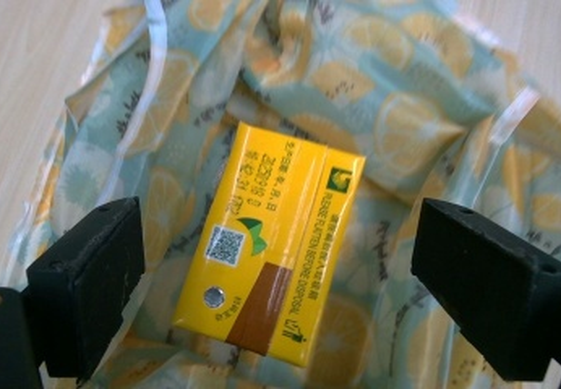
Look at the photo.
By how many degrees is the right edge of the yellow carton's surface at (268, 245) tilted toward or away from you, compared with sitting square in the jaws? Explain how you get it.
Normal (right, down, forward): [0.07, -0.19, -0.98]
Line between the fingertips: [1.00, 0.00, 0.09]
Result: Toward by 1°
